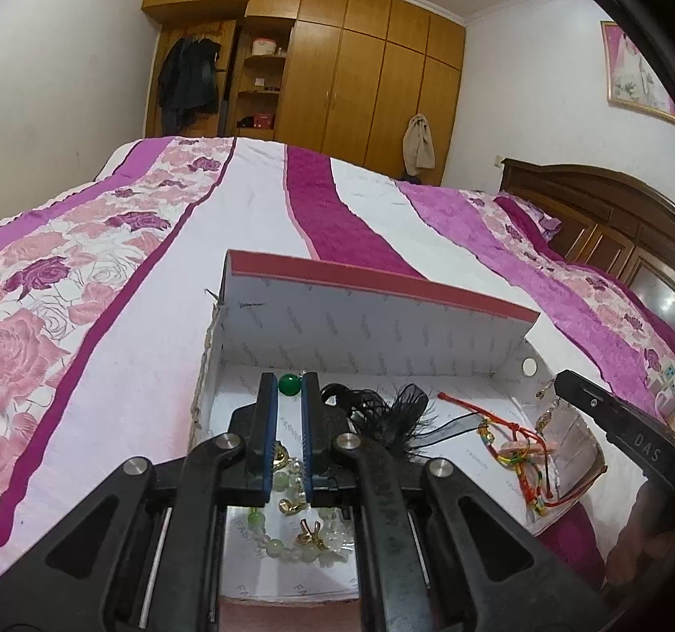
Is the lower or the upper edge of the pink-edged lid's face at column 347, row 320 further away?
lower
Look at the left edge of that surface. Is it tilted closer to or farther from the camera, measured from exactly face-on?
closer
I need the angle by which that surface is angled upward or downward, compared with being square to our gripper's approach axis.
down by 20°
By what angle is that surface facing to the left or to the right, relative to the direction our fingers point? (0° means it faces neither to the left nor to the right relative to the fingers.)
right by 3°
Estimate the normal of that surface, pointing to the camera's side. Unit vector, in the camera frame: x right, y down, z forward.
x=0.19, y=0.59, z=-0.78
